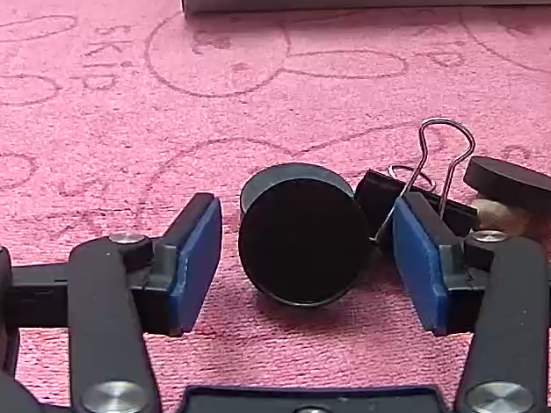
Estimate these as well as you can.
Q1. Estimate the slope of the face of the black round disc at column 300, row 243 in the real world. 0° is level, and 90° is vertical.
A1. 67°

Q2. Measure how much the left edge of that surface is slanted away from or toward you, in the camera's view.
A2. toward by 3°

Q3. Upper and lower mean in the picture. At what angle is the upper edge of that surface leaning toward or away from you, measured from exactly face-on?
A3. toward by 24°

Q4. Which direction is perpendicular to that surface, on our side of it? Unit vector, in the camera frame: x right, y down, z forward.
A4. x=0.01, y=0.35, z=-0.94

